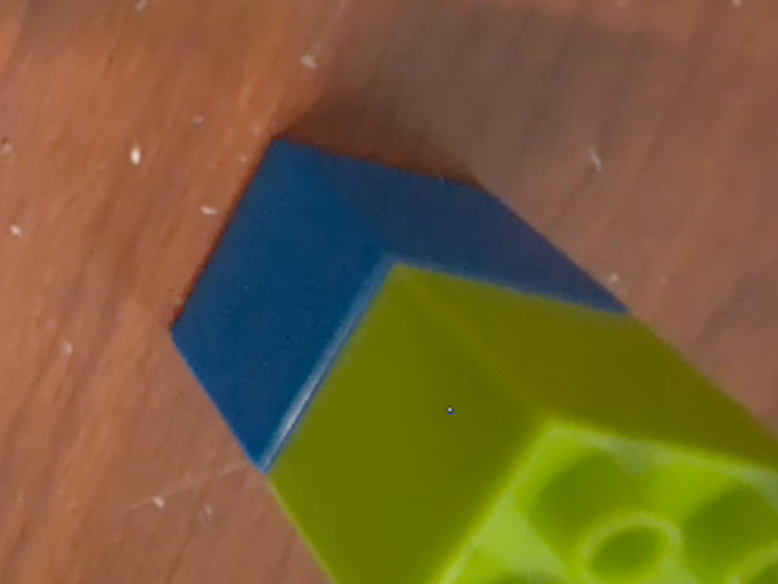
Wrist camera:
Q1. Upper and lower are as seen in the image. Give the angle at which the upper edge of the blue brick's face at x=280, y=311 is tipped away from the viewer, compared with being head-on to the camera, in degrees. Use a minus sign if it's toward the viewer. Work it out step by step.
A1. Normal (right, down, forward): (-0.64, -0.04, -0.76)
Result: 3

